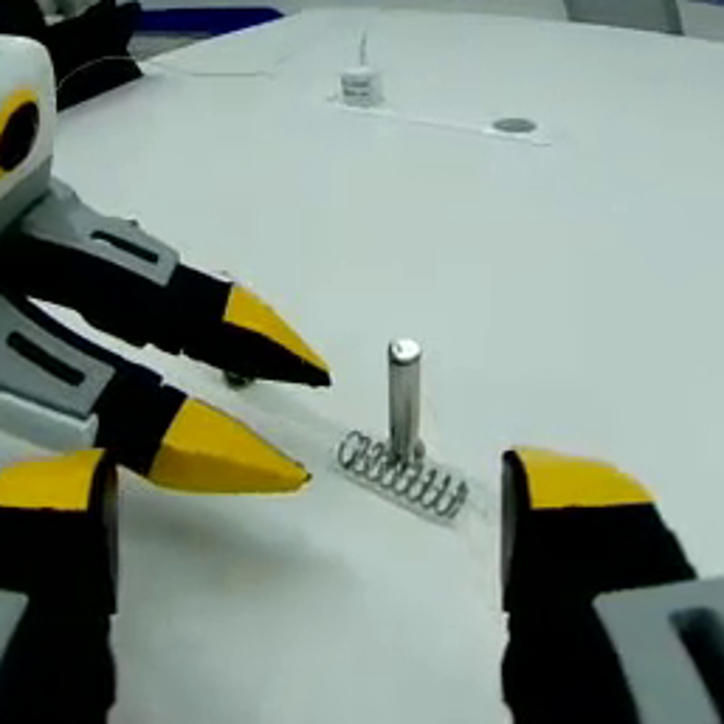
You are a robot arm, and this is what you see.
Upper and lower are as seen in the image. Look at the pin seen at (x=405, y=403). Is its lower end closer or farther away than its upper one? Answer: Farther away
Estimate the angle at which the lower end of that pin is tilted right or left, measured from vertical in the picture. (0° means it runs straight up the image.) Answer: 0 degrees
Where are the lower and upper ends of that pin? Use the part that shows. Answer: (x=405, y=466) and (x=405, y=339)
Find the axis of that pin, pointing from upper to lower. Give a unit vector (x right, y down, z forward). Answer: (0.05, 0.73, 0.68)
